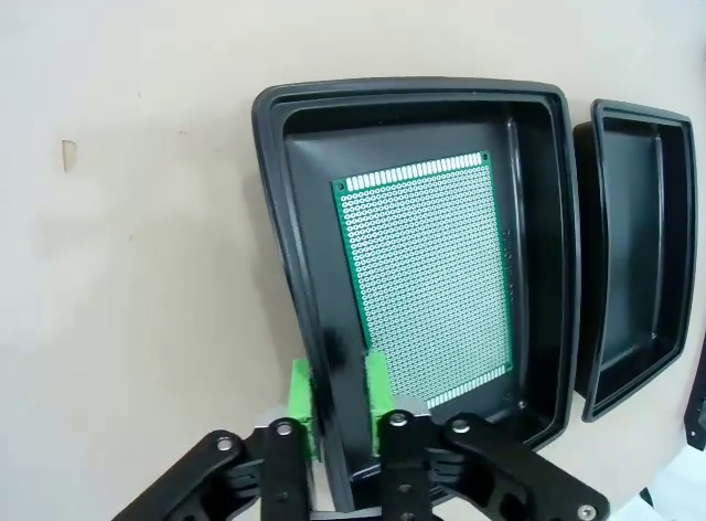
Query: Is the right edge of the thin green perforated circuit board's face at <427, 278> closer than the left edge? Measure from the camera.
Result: No.
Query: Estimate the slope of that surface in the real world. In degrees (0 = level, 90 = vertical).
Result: 1 degree.
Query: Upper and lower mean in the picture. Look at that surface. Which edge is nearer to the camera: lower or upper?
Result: Upper.
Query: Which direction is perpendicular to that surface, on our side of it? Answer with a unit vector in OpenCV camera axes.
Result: x=0.35, y=0.15, z=-0.93
